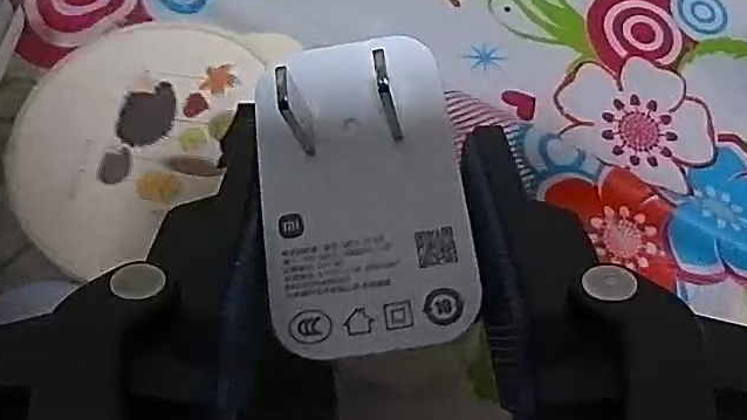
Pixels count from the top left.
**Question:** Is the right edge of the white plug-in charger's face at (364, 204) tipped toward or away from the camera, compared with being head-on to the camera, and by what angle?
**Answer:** 4 deg toward the camera

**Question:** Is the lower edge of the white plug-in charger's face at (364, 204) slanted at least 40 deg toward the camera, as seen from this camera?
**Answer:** No

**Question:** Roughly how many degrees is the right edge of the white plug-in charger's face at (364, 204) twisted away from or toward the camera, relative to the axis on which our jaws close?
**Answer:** 3 deg toward the camera

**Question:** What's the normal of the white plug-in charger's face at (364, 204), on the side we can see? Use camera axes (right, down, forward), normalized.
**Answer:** [-0.05, -0.32, -0.95]

